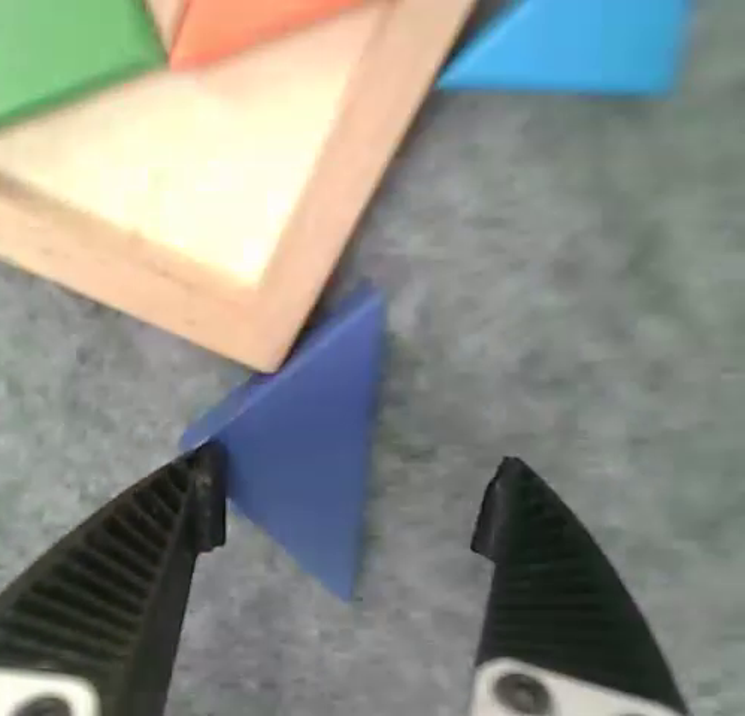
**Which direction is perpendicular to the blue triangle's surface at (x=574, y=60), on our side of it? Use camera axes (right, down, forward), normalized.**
x=0.12, y=0.42, z=-0.90

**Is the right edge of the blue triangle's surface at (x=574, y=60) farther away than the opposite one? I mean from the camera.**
Yes.

